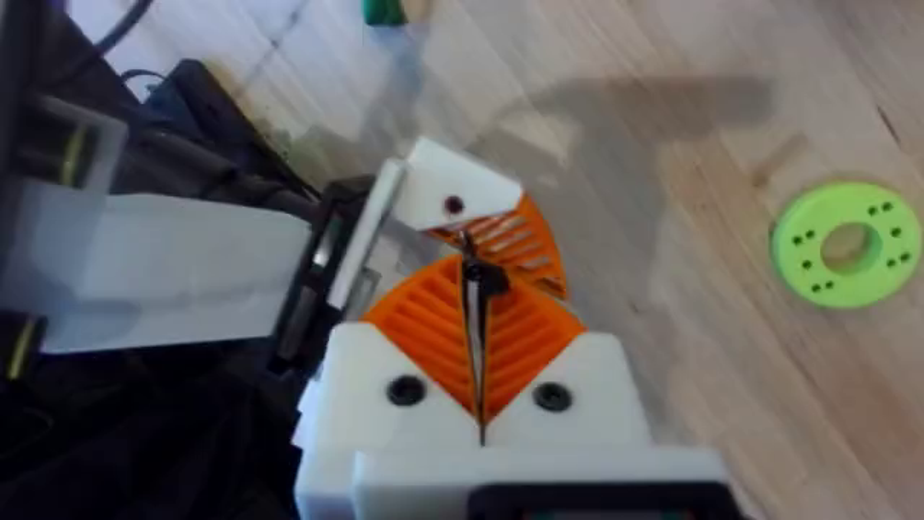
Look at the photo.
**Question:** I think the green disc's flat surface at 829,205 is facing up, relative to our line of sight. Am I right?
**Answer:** no

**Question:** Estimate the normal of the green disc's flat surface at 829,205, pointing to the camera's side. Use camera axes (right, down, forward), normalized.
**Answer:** x=-0.20, y=0.28, z=-0.94

